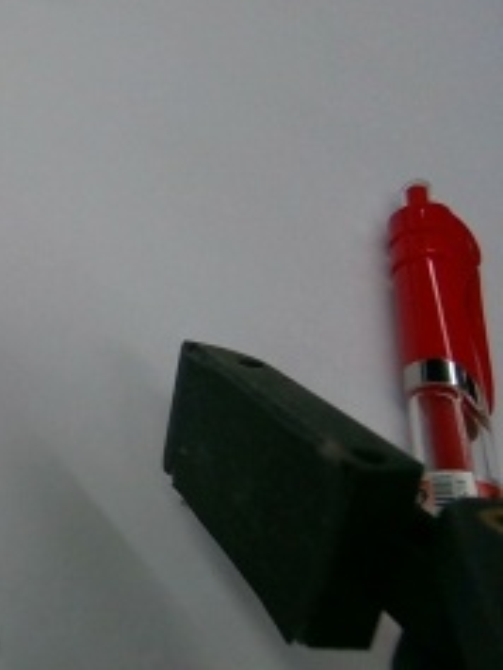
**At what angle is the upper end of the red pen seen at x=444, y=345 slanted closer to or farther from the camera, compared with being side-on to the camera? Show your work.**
Ends: upper x=425, y=182; lower x=464, y=515
Axis, lower to upper (right, down, forward): (0.05, -0.83, 0.56)
Result: farther by 35 degrees

